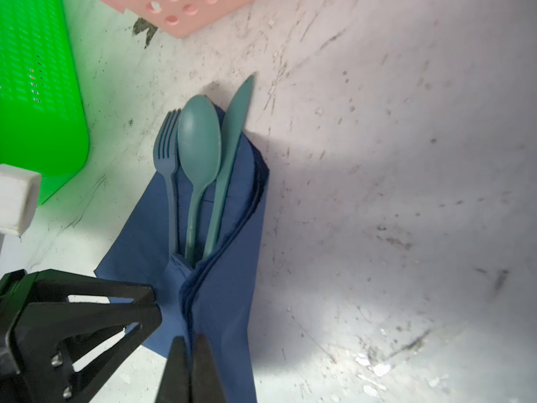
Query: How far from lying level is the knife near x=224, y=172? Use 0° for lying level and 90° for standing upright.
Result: 7°.
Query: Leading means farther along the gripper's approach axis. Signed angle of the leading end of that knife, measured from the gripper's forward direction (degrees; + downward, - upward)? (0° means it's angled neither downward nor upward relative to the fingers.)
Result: -68
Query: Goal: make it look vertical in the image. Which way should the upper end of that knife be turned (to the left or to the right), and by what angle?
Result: Turn it to the left by 11°.
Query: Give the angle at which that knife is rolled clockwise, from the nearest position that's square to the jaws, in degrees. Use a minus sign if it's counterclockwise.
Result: 12
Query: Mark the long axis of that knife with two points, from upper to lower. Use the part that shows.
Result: x=243, y=74 and x=208, y=259
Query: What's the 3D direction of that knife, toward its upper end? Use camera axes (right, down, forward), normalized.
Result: x=0.20, y=-0.98, z=0.02
